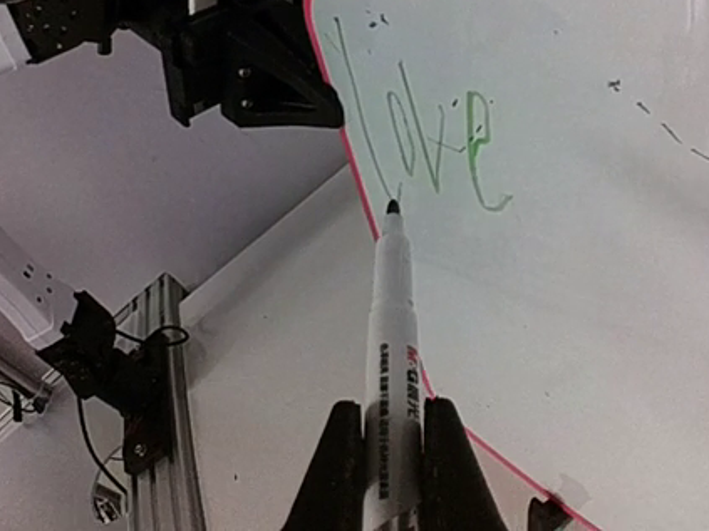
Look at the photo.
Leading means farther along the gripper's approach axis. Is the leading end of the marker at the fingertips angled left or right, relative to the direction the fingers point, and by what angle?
0 degrees
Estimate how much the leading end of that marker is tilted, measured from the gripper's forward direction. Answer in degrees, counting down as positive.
3
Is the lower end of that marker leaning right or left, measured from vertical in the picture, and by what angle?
0 degrees
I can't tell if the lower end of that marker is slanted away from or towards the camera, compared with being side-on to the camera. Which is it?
Towards the camera
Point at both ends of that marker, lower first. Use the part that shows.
column 395, row 530 and column 392, row 201
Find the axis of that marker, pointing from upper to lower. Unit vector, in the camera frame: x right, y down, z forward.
(-0.05, 0.61, -0.79)
